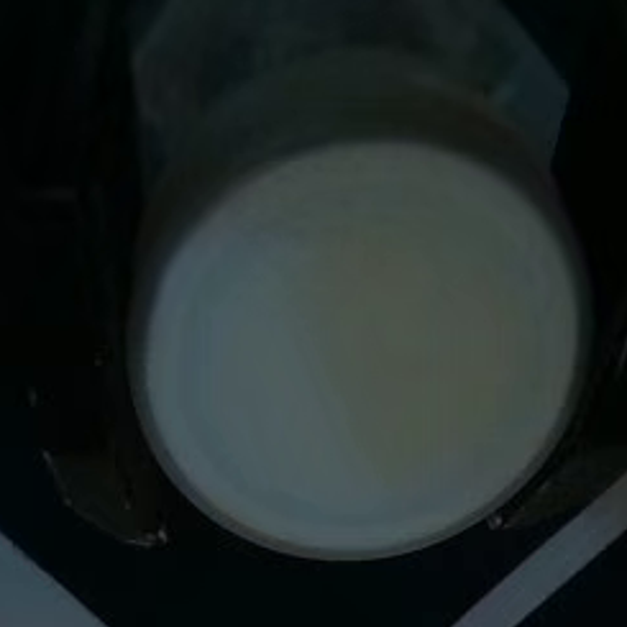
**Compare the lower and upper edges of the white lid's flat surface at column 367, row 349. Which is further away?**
the lower edge

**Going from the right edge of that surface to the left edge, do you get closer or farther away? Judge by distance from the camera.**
closer

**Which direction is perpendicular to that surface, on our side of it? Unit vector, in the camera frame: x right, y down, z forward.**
x=0.11, y=0.27, z=-0.96

